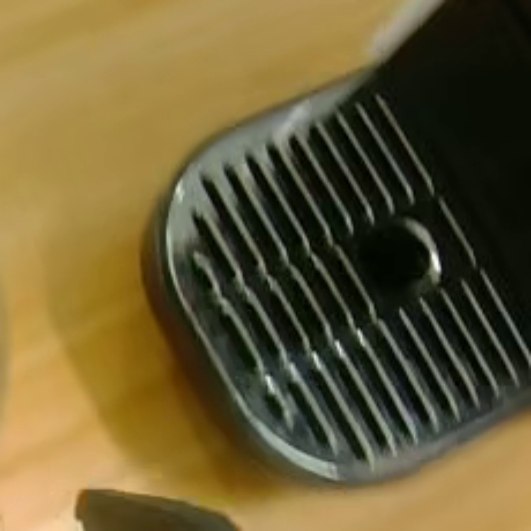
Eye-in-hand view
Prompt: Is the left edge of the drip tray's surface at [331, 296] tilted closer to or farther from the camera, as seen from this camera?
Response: closer

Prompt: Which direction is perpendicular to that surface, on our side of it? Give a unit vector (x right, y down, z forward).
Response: (0.54, -0.43, -0.72)

